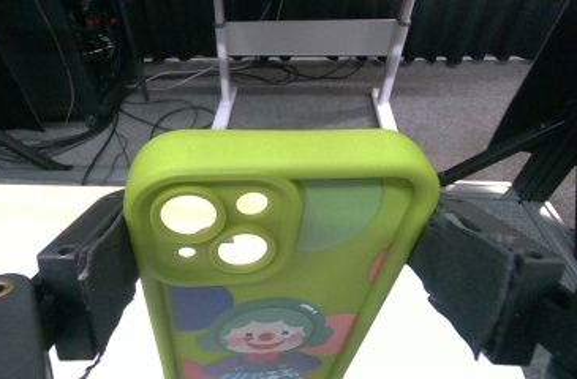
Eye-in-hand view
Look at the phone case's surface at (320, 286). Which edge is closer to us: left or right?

the left edge

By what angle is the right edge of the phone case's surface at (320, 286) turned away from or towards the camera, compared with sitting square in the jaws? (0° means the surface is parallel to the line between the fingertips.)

away from the camera by 4°

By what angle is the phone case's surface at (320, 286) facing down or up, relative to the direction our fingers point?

down by 18°

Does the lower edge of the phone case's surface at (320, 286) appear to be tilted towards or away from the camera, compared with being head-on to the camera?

away from the camera

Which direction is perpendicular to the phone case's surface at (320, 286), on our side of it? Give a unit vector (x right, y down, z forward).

(0.17, 0.58, -0.79)

